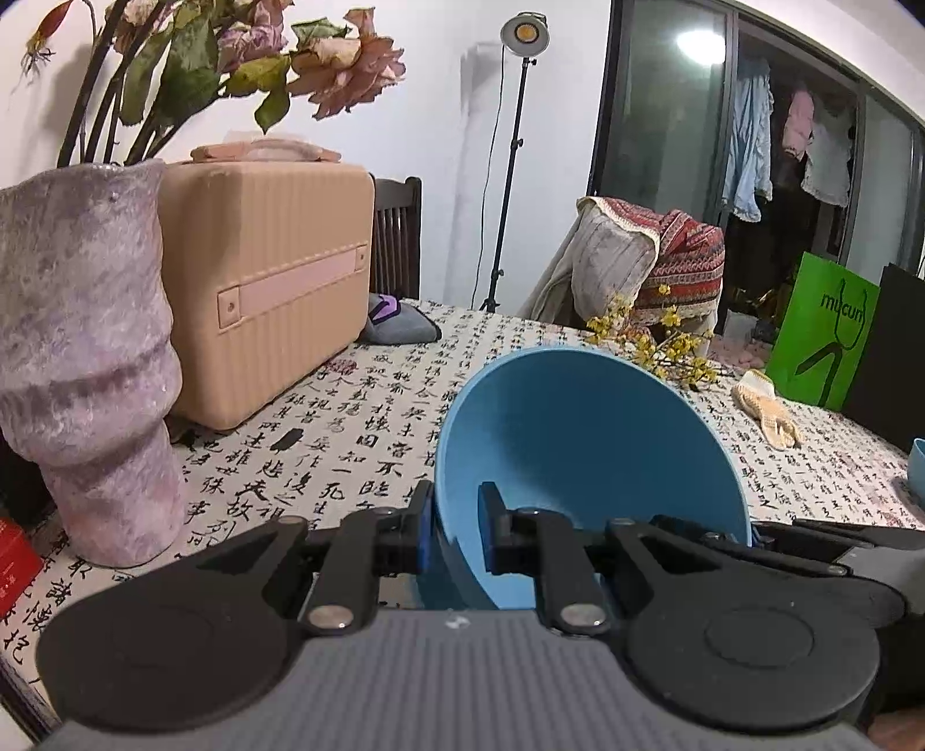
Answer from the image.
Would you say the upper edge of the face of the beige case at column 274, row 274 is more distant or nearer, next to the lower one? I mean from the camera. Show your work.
Normal (right, down, forward): x=0.96, y=0.22, z=-0.18
Result: nearer
